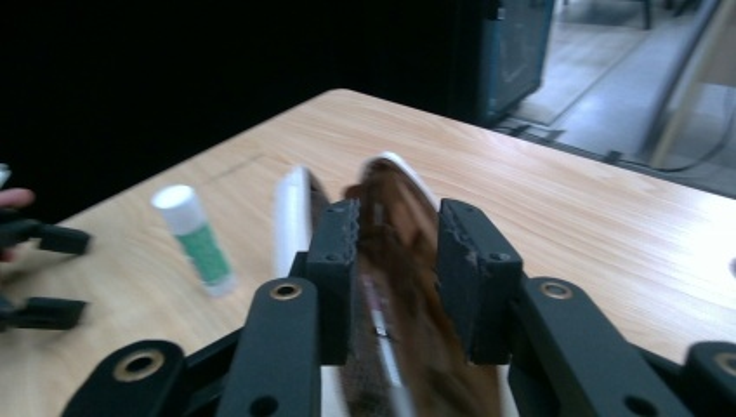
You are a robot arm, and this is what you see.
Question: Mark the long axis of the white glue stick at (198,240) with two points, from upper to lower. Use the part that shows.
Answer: (169,186) and (226,292)

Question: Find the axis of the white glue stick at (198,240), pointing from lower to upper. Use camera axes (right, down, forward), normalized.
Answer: x=-0.11, y=-0.77, z=-0.62

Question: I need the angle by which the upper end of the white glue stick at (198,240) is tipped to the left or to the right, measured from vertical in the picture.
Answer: 28° to the left

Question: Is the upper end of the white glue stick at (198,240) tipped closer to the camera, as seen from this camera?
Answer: yes

